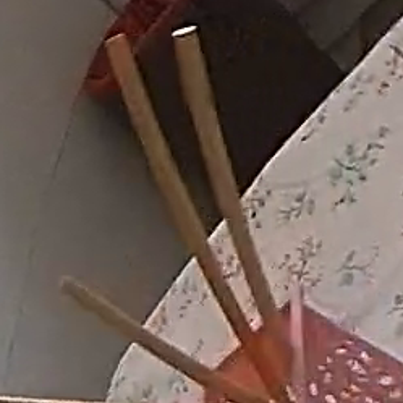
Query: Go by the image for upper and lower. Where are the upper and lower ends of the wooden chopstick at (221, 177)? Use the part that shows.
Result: (182, 28) and (271, 322)
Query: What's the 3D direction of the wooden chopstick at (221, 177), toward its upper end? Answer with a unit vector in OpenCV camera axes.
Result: [-0.30, -0.89, -0.34]
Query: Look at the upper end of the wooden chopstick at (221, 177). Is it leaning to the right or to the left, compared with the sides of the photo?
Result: To the left.
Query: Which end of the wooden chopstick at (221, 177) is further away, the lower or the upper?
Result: The lower end.
